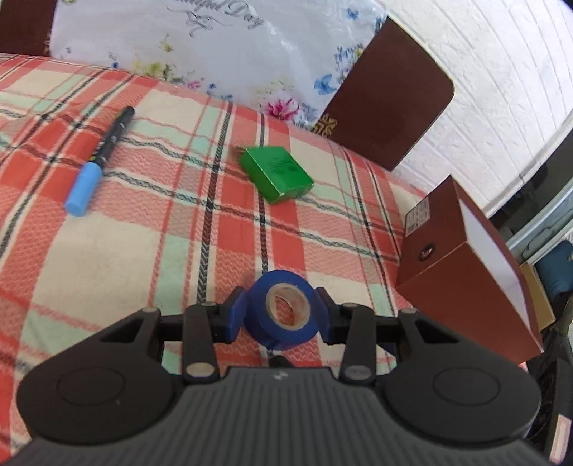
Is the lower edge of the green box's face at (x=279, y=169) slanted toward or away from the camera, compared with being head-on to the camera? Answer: toward
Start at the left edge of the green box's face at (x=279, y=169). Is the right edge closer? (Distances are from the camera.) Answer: no
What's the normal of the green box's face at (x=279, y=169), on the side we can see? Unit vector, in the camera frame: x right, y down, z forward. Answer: [0.49, -0.53, -0.69]
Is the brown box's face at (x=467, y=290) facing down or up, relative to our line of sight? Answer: down
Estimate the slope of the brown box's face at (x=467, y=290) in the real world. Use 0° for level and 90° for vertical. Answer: 86 degrees
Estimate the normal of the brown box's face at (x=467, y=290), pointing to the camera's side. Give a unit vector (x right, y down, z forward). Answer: [-0.44, 0.56, -0.70]
